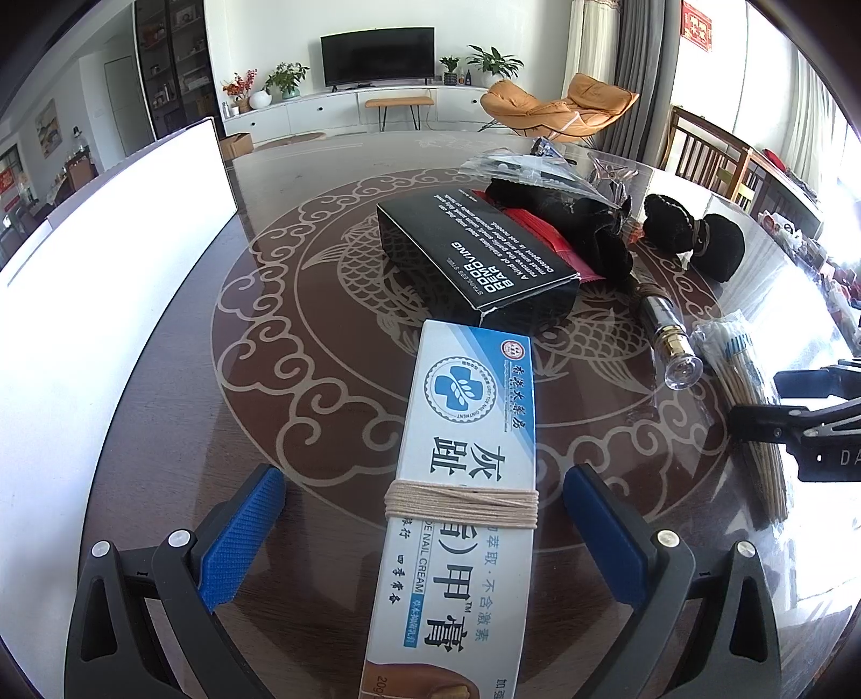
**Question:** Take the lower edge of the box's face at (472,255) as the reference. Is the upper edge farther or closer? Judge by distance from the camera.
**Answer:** Farther

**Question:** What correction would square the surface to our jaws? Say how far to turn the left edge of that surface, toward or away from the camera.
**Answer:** Turn it toward the camera by 1°

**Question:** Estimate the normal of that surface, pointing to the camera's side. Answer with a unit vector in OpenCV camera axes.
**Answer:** x=0.03, y=-0.63, z=-0.78

